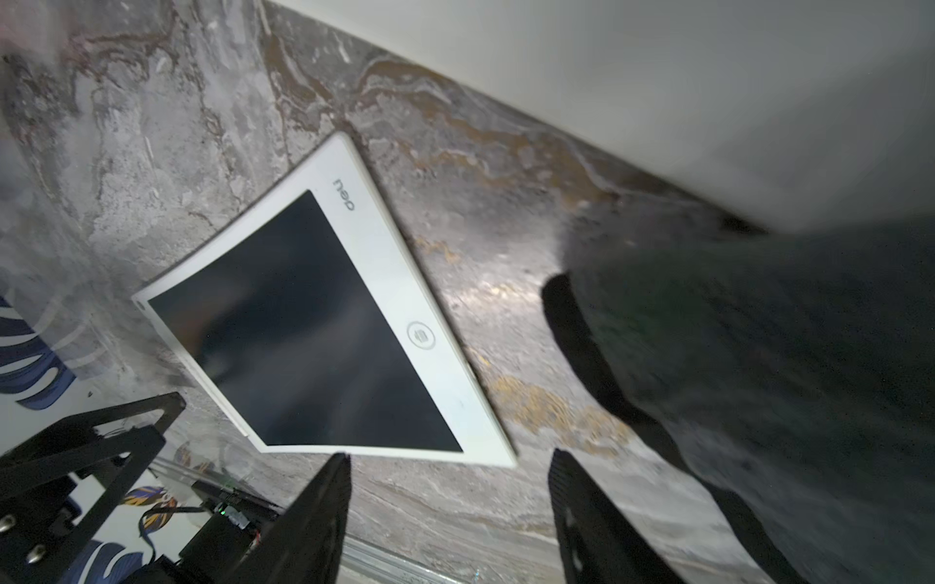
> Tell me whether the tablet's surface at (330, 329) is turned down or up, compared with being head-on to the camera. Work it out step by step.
Normal (right, down, forward): (-0.34, 0.49, -0.80)
Result: down
